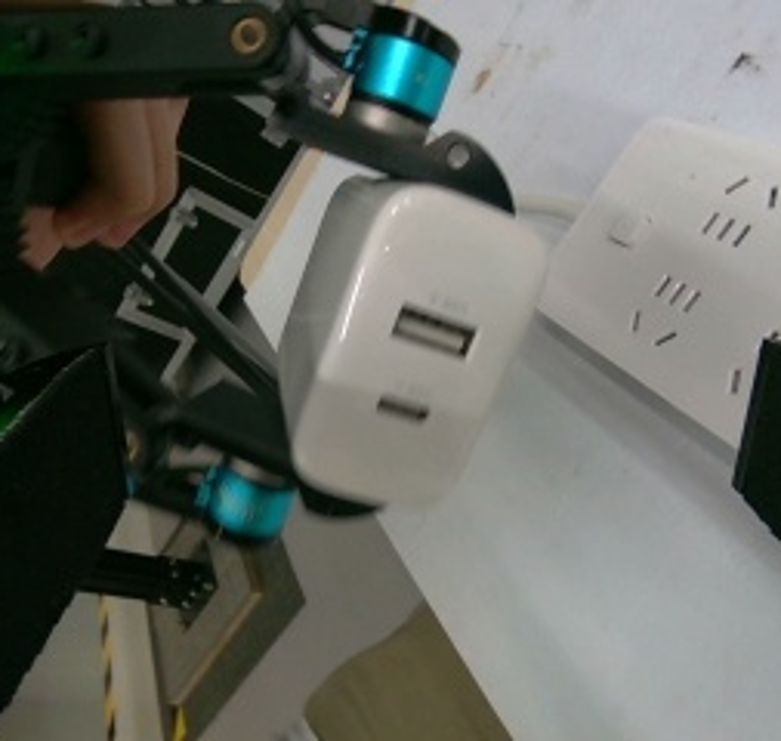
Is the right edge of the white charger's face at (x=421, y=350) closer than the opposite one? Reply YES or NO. NO
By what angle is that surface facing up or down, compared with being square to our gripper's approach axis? up by 1°
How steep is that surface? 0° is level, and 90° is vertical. 69°
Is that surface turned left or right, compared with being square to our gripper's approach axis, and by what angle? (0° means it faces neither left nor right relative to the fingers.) right by 6°
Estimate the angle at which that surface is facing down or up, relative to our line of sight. down by 15°
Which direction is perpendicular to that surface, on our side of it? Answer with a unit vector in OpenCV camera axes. (0.15, 0.29, -0.95)
